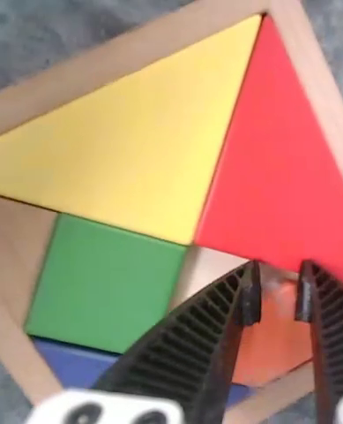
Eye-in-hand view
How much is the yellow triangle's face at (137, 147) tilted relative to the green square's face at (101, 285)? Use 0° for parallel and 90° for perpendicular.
3°.

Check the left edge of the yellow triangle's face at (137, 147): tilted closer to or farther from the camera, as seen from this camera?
Farther.

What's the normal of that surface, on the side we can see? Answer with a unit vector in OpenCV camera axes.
x=-0.10, y=0.08, z=-0.99

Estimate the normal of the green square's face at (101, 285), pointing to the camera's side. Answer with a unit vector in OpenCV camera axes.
x=-0.10, y=0.12, z=-0.99

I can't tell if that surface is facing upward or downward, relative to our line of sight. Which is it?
Down.

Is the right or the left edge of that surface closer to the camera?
Right.

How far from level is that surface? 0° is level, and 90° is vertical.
1°.

